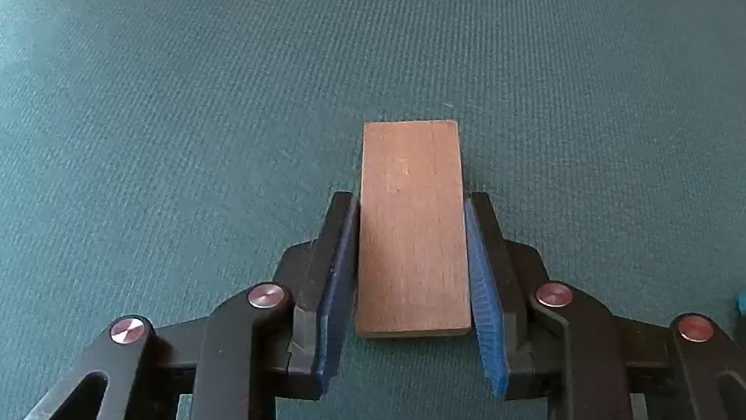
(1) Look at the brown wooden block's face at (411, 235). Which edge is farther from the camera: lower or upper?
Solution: The upper edge
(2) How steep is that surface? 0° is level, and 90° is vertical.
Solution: 9°
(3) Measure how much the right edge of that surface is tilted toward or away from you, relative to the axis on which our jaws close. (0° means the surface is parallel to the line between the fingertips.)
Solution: 0°
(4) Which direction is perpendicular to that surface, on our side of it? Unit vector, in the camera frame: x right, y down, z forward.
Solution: (-0.06, -0.37, -0.93)
